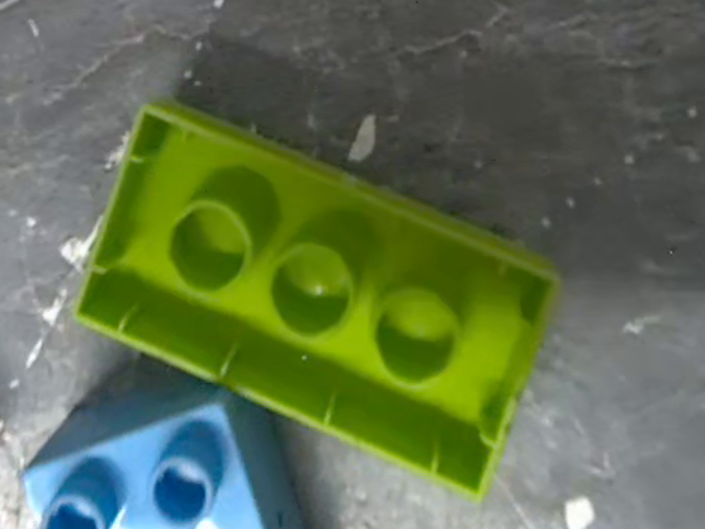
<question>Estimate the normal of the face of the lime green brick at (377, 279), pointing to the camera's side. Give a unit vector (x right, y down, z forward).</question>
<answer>(-0.12, 0.31, -0.94)</answer>
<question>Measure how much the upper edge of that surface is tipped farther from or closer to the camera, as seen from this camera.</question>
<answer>Closer to the camera by 19 degrees</answer>
